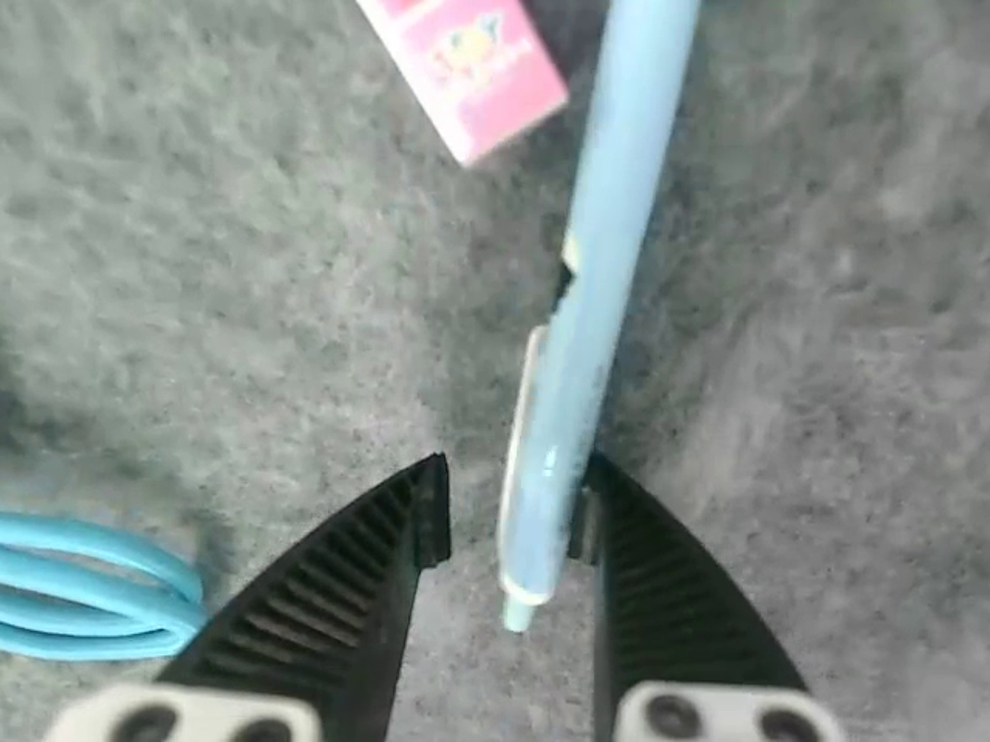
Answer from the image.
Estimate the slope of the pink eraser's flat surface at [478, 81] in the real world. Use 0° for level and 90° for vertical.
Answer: 6°
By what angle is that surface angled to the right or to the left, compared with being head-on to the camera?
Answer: to the right by 2°
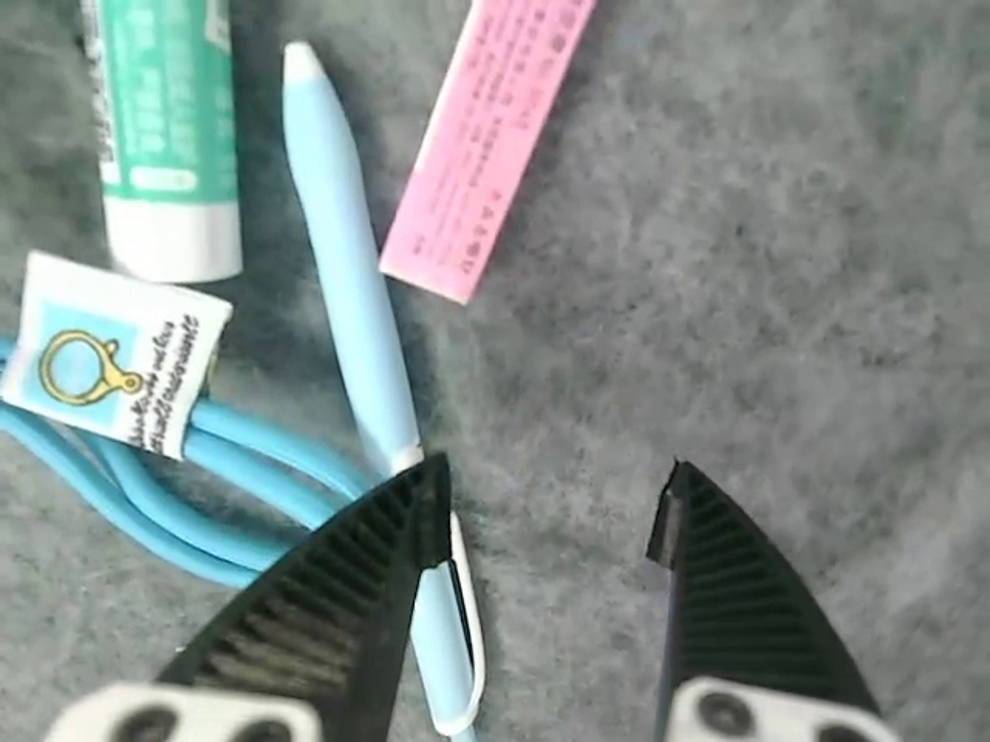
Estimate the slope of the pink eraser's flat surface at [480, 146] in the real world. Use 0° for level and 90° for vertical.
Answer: 1°
